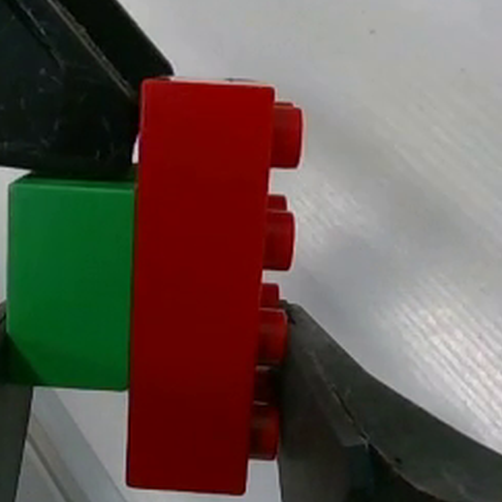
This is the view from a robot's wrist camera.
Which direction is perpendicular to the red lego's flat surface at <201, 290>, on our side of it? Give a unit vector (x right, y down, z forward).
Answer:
(0.01, 0.22, -0.98)
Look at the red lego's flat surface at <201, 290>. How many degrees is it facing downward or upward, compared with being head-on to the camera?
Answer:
Down by 15 degrees
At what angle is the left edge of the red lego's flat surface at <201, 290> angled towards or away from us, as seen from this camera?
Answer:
Away by 3 degrees
